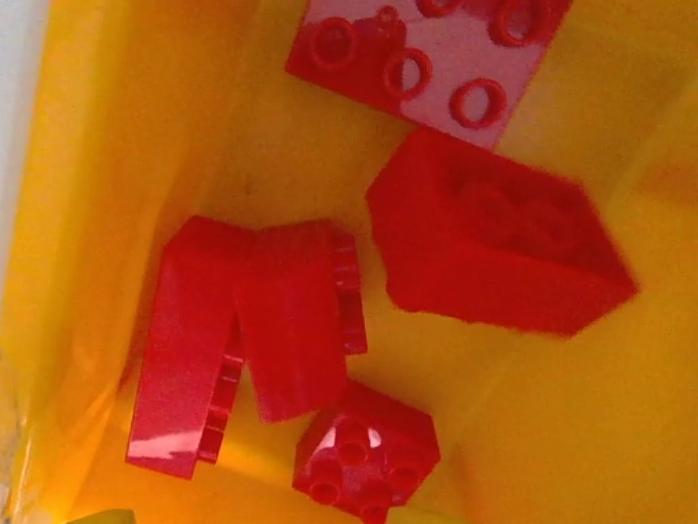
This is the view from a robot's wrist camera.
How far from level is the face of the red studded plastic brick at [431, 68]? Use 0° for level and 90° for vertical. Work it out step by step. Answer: Normal (right, down, forward): (0.00, 0.36, -0.93)
Up: (-0.01, 0.32, -0.95)
Result: 2 deg
